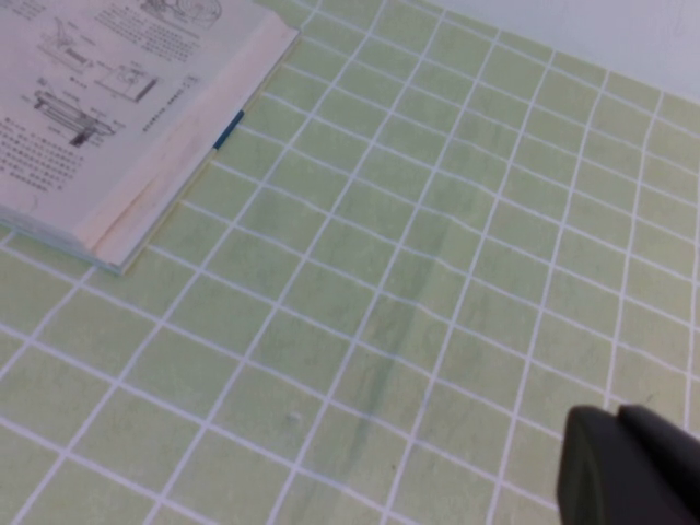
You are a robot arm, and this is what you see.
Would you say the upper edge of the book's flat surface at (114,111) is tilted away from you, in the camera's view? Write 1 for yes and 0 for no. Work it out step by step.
Normal (right, down, forward): x=0.33, y=-0.55, z=-0.76
Result: 1
